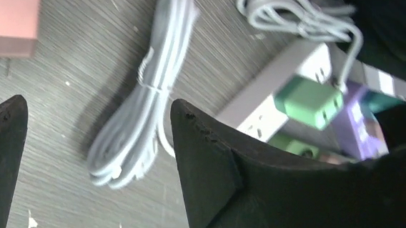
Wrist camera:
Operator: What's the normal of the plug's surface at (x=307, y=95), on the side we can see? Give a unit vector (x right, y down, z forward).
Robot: x=-0.22, y=-0.66, z=-0.72
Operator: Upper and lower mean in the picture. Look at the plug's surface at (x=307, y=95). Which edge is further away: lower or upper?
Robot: upper
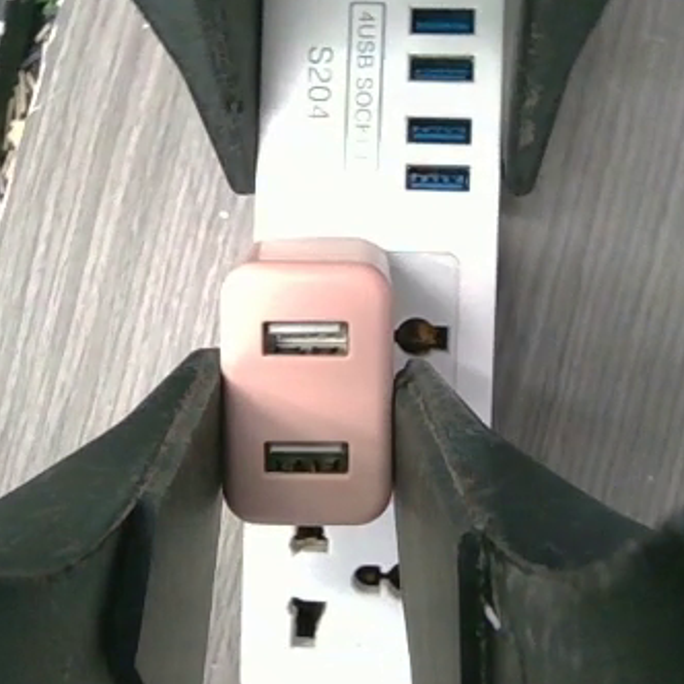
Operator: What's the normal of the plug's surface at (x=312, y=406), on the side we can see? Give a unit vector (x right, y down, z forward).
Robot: x=0.01, y=0.18, z=-0.98
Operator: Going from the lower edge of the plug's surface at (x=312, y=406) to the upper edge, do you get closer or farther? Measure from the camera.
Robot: closer
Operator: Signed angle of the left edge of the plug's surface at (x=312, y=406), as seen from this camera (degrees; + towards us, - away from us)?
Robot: -2
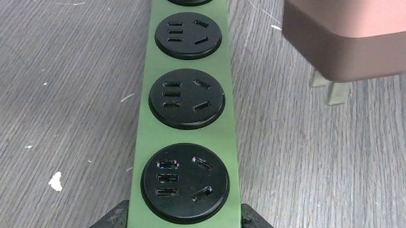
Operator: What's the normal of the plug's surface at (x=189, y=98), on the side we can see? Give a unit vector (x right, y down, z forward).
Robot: x=0.08, y=-0.63, z=-0.78
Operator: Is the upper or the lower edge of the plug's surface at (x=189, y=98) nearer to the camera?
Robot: lower
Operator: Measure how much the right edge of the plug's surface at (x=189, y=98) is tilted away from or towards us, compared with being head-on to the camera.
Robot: 3° away
